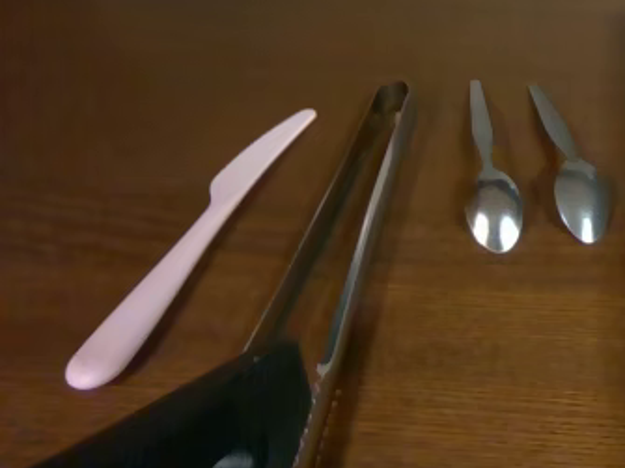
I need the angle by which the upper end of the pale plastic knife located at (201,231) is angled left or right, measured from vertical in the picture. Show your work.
Ends: upper (299,102); lower (78,389)
Result: 38 degrees right
